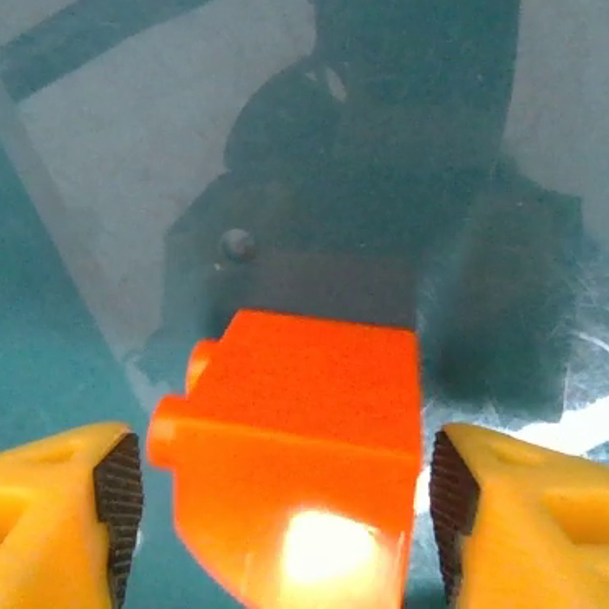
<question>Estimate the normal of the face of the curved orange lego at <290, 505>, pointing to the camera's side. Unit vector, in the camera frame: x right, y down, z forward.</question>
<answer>x=-0.18, y=0.33, z=-0.93</answer>
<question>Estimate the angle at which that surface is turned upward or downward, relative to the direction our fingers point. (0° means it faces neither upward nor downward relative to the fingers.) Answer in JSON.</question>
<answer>{"direction": "up", "degrees": 15}</answer>
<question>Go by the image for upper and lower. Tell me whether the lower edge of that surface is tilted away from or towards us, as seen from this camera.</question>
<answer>away</answer>
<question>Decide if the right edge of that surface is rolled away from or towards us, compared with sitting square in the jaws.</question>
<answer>towards</answer>
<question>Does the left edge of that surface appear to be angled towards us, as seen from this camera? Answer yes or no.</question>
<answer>no</answer>
